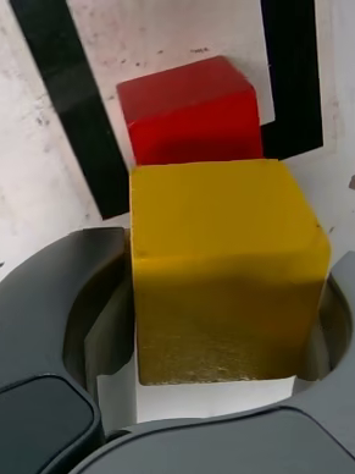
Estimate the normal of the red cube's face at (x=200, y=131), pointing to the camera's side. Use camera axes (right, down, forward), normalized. [0.14, 0.47, -0.87]
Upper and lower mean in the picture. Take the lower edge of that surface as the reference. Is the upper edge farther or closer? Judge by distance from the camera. closer
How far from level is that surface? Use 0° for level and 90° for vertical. 7°
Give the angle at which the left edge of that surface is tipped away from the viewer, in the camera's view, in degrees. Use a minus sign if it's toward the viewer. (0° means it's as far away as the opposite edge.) -11
